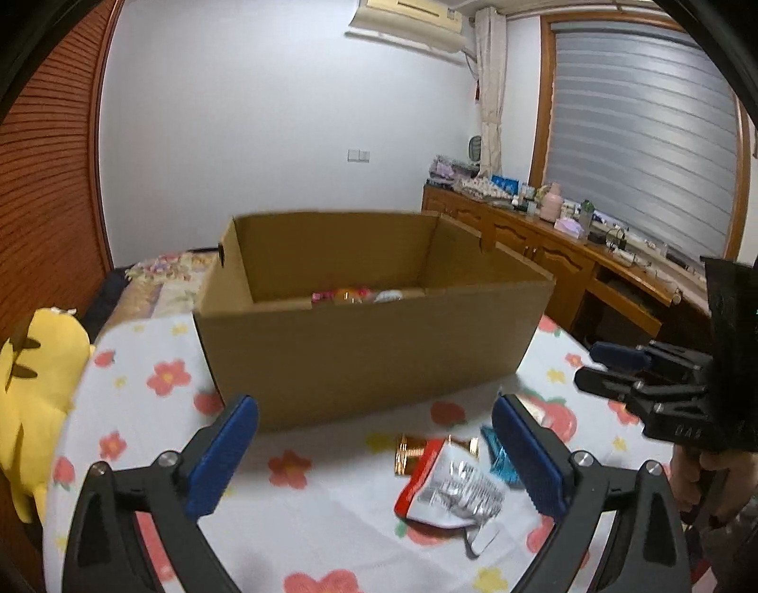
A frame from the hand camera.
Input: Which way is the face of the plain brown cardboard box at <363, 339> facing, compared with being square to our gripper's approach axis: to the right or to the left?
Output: right
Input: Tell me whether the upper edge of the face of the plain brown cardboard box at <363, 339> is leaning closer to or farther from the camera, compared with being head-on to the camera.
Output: closer
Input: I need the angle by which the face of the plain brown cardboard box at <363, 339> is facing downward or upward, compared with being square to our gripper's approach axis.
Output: down by 22 deg
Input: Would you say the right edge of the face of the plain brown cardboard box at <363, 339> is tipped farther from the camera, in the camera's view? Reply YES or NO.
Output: YES
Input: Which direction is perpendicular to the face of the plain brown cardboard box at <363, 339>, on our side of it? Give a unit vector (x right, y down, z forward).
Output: x=0.35, y=0.52, z=-0.78
